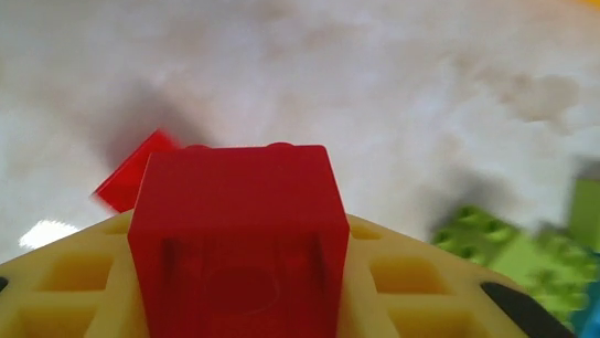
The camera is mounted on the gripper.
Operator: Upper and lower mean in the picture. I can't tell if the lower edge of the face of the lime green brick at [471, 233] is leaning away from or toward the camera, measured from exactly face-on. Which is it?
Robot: toward
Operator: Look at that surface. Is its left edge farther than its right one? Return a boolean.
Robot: true
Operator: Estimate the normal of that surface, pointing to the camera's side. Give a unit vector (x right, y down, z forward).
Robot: [-0.53, -0.67, -0.53]
